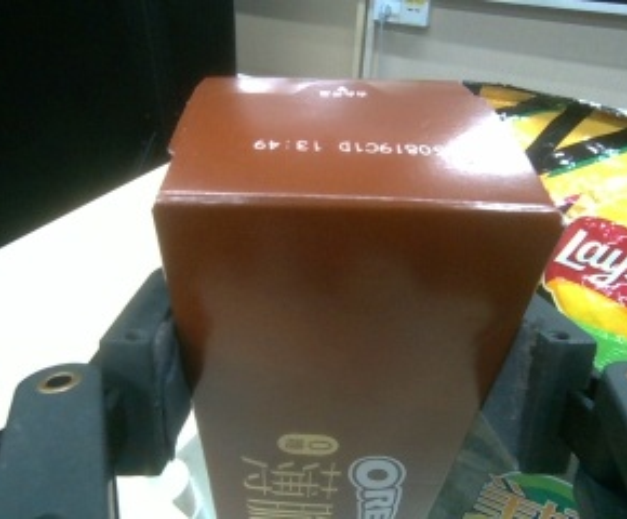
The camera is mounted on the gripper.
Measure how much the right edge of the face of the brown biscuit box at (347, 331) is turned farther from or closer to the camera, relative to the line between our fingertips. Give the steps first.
Normal (right, down, forward): x=0.03, y=0.59, z=-0.81
Line between the fingertips: x=1.00, y=0.01, z=0.07
Result: closer by 1 deg
